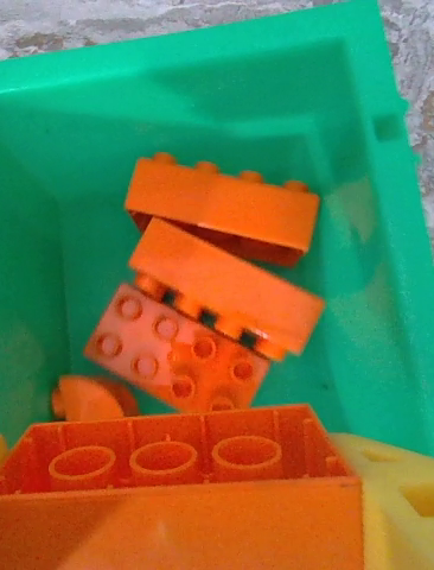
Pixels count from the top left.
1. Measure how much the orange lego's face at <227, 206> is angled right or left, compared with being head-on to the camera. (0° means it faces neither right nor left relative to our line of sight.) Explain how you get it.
Normal (right, down, forward): [0.02, -0.14, -0.99]
Result: right by 2°
